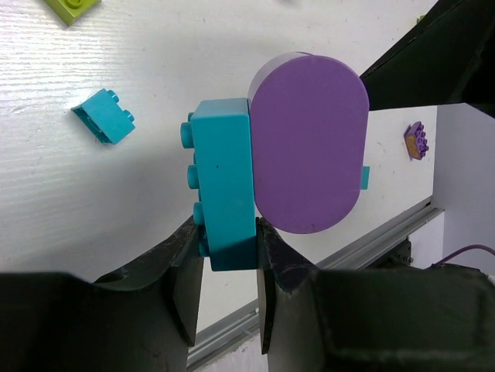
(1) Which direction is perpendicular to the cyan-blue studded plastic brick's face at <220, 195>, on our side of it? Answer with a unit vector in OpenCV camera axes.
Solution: (0.01, 0.45, -0.89)
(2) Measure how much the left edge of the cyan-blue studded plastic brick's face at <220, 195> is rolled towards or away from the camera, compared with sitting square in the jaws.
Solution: 0°
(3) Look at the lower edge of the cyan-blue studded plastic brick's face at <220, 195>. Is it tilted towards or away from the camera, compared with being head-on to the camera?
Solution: away from the camera
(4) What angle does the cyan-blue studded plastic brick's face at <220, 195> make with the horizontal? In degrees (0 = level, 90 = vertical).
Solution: 42°
